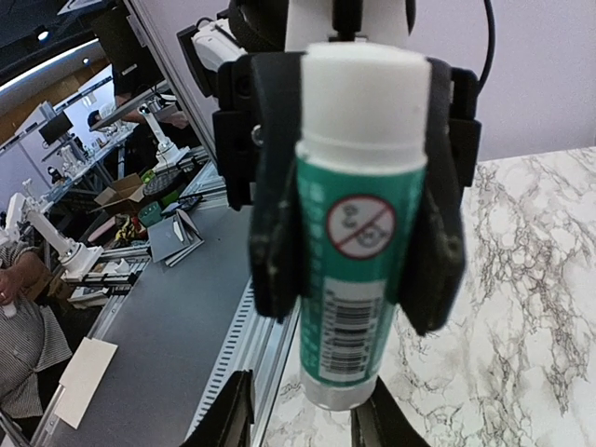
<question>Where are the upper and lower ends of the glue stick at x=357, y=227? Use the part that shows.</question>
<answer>x=369, y=43 and x=331, y=410</answer>
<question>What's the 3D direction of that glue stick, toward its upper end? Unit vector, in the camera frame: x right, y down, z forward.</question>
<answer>(0.00, -0.88, -0.47)</answer>
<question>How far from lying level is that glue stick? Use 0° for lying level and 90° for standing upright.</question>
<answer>67°</answer>
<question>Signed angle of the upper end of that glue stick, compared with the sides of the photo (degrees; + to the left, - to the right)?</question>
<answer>-6</answer>
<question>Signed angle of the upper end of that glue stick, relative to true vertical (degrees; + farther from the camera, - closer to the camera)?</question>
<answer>7</answer>
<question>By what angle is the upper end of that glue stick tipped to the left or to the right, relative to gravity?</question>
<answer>22° right</answer>
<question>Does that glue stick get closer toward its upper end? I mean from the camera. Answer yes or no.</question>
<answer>yes</answer>
